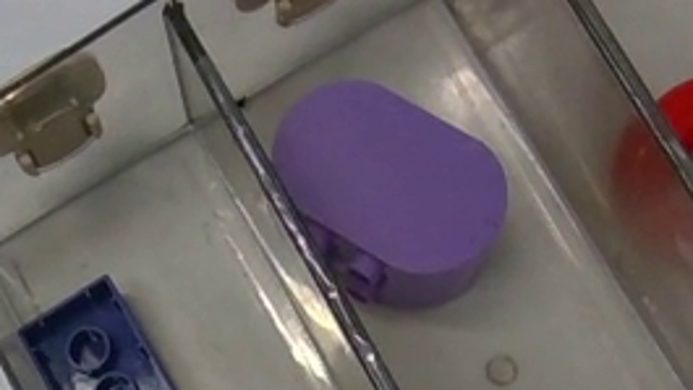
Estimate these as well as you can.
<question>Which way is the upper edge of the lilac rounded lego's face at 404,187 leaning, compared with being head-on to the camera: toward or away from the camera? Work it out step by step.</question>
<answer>Normal (right, down, forward): (0.04, -0.37, -0.93)
Result: Away from the camera</answer>
